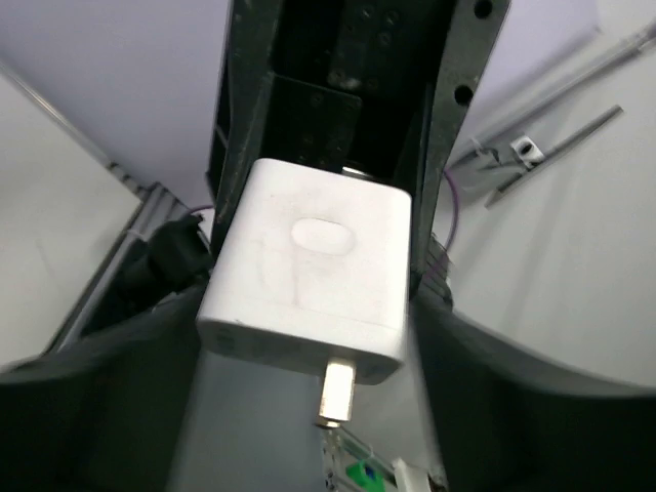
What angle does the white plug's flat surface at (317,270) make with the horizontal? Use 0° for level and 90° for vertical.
52 degrees

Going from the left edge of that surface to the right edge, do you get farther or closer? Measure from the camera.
Farther

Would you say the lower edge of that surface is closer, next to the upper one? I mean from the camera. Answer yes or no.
Yes

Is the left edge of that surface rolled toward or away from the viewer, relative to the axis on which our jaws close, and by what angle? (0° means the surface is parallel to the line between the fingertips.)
Toward the viewer by 10 degrees

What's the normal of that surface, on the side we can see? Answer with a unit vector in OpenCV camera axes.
x=0.18, y=-0.49, z=-0.85

